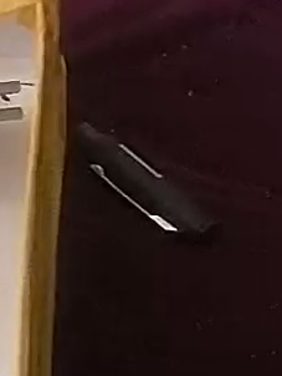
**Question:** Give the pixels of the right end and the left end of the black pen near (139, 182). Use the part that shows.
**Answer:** (205, 236) and (73, 128)

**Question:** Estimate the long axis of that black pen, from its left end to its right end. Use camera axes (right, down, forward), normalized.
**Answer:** [0.68, 0.56, -0.47]

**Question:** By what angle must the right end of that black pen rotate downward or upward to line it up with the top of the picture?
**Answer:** Turn it 39 degrees up

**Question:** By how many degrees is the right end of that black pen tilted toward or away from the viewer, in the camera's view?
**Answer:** 29 degrees toward

